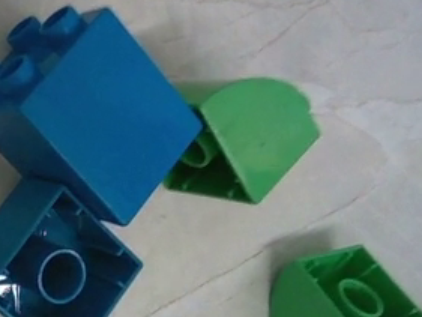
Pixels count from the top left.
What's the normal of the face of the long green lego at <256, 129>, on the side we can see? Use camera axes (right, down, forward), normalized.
(0.70, 0.05, -0.71)
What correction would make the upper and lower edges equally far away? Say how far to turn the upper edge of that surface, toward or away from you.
turn it away from me by 1°
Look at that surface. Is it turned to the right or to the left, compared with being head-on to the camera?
right
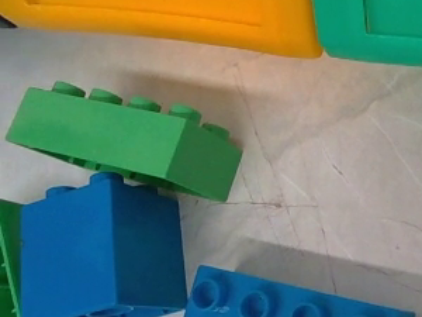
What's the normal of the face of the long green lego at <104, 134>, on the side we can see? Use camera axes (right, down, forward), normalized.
(-0.56, -0.26, -0.79)
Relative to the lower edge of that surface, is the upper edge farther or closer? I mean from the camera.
farther
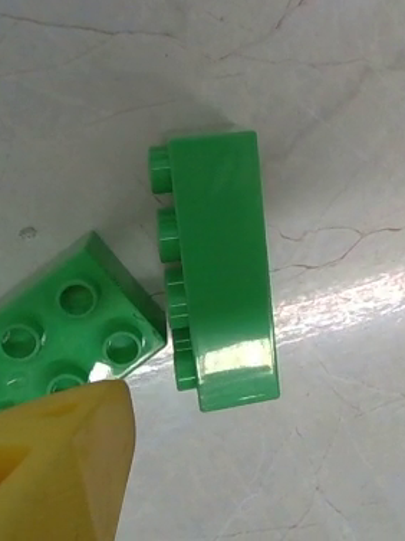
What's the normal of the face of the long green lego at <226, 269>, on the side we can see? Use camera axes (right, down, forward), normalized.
(0.06, 0.31, -0.95)
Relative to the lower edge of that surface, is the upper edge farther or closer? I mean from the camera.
closer
